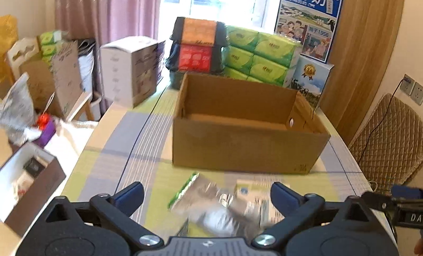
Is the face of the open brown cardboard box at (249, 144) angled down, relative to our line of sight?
yep
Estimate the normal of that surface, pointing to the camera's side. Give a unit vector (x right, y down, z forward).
x=0.02, y=0.63, z=-0.78
